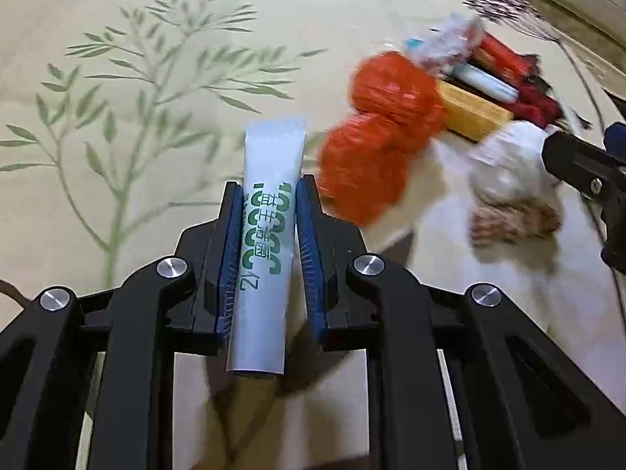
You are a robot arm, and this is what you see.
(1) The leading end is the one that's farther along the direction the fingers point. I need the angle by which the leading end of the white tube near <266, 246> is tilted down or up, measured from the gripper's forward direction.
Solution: up by 28°
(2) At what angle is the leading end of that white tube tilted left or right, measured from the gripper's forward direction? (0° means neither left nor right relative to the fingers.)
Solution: right by 5°
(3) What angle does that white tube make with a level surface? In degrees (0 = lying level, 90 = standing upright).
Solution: 1°
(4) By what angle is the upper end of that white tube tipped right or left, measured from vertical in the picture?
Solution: right by 5°
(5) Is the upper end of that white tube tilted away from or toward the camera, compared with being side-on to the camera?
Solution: away
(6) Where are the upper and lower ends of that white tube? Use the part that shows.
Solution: <276, 117> and <254, 373>
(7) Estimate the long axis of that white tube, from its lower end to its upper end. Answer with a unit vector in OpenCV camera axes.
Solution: (0.00, -0.89, 0.45)
